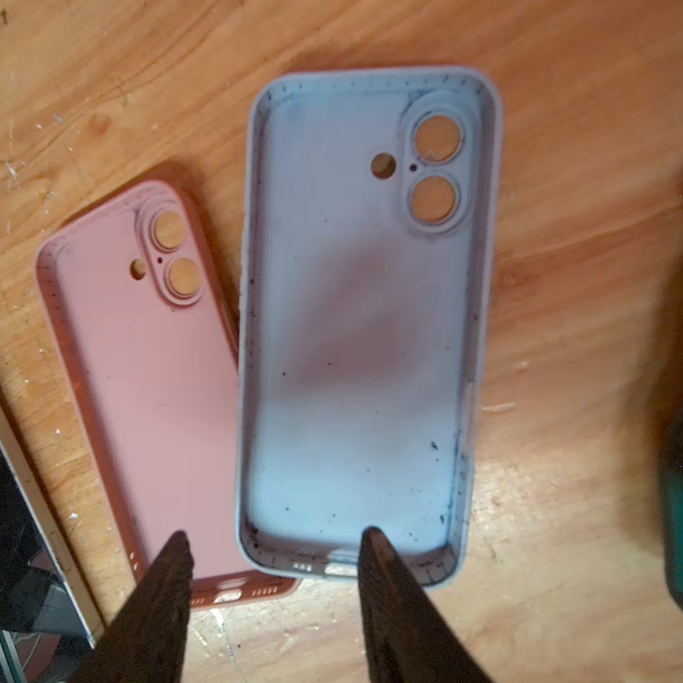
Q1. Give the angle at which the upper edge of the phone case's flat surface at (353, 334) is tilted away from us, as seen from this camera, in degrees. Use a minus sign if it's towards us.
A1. -5

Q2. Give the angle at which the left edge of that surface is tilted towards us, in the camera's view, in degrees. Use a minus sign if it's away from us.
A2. 2

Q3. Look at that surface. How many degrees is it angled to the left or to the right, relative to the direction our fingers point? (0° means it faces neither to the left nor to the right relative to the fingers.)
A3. to the left by 11°

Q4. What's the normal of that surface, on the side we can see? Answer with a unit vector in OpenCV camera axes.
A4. [0.00, 0.11, -0.99]

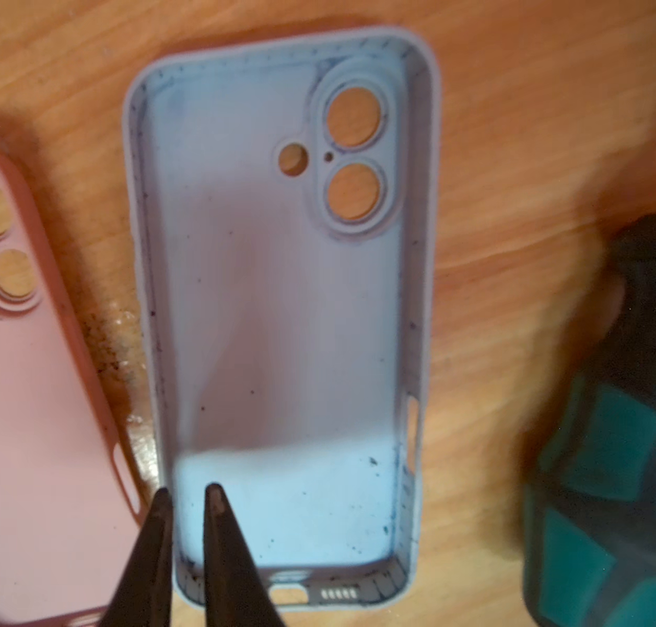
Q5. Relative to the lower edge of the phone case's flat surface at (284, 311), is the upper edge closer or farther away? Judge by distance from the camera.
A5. closer

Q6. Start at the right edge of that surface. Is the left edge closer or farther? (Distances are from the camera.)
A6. closer

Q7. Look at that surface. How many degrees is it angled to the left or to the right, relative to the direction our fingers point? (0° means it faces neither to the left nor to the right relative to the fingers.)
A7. to the left by 3°

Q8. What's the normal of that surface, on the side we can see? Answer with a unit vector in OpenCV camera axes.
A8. [0.32, 0.22, -0.92]

